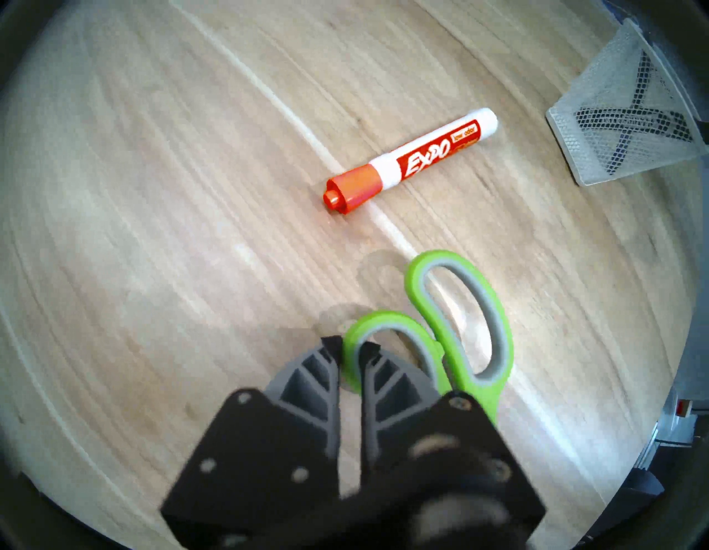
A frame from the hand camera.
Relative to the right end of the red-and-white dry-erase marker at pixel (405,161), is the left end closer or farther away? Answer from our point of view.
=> Closer.
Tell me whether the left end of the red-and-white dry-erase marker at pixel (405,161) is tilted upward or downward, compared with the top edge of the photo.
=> Down.
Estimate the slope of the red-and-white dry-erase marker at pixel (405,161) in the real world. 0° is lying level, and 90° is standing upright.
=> 1 degree.
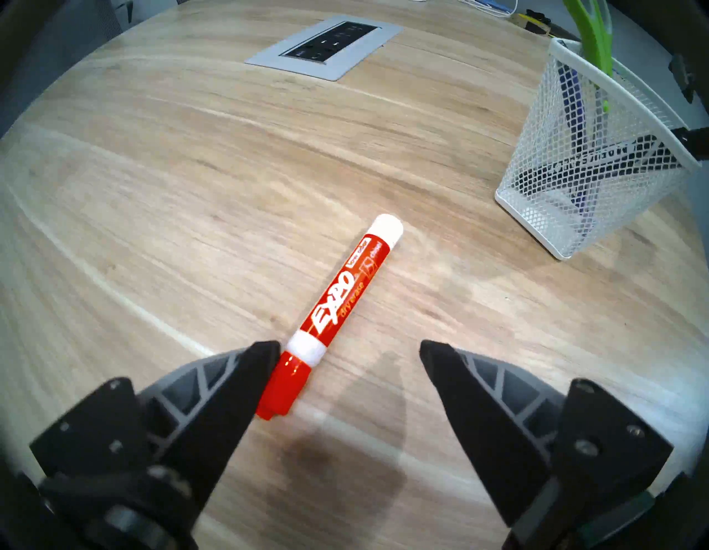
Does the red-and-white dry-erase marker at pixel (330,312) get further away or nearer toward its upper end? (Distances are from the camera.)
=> Further away.
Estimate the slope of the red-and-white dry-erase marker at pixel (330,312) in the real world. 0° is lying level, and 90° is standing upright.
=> 4 degrees.
